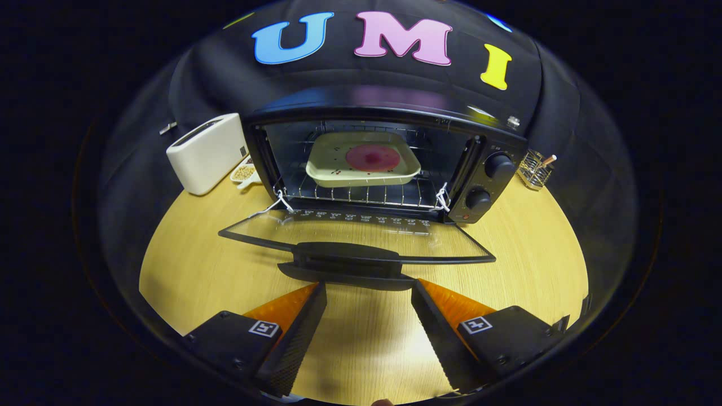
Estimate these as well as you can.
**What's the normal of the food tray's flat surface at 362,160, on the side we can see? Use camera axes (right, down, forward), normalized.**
x=-0.02, y=-0.61, z=-0.79

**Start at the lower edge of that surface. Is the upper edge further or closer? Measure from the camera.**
further

